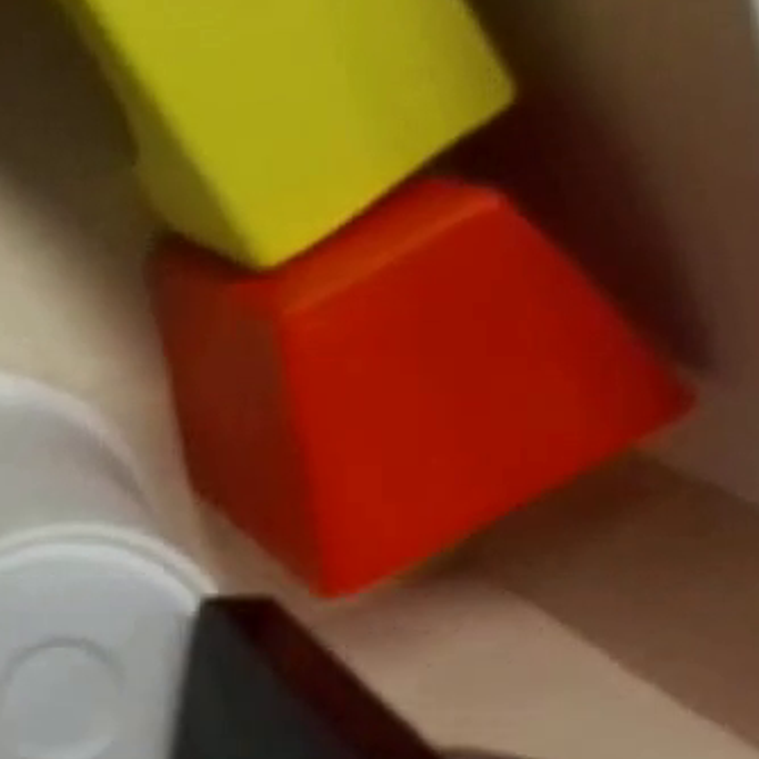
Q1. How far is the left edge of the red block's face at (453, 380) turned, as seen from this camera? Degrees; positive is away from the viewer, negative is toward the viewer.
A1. -28

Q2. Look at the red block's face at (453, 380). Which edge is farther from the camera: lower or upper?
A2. lower

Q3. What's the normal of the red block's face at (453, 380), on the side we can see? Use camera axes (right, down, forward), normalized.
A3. x=0.43, y=0.27, z=-0.86

